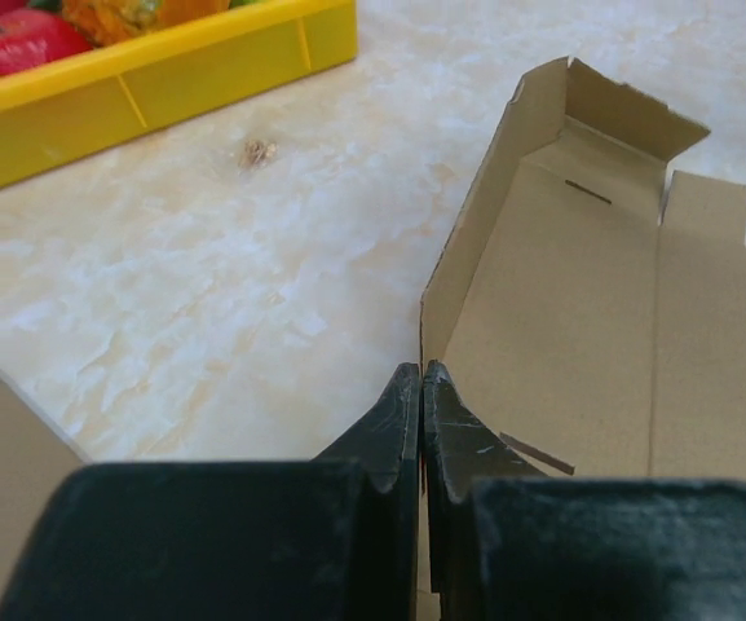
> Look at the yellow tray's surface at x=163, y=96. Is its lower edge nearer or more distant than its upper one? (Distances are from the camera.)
more distant
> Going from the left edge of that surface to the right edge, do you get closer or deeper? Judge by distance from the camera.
deeper
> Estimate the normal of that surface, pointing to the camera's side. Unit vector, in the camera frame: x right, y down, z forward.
[0.53, 0.76, -0.38]
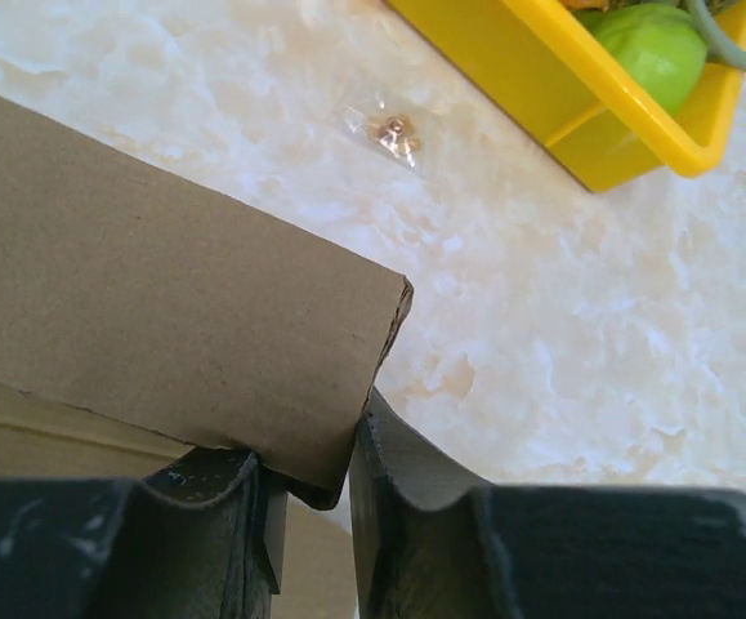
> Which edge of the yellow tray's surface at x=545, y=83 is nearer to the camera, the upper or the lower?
the upper edge
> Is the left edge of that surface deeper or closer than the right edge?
deeper
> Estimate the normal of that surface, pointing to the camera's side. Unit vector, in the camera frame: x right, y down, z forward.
[-0.54, 0.79, -0.30]
